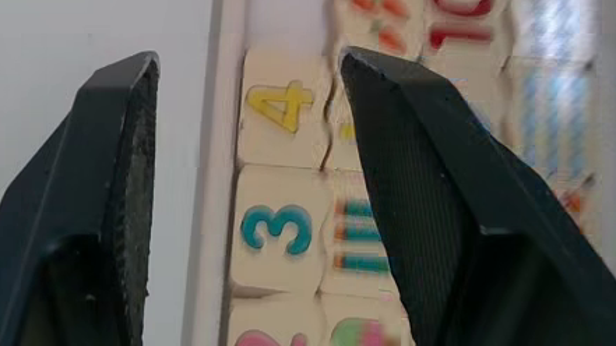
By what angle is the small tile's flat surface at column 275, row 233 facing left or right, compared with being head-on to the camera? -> right by 4°
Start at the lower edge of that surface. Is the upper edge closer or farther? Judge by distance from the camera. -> closer
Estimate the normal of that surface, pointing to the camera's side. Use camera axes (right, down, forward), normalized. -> (0.13, 0.10, -0.99)
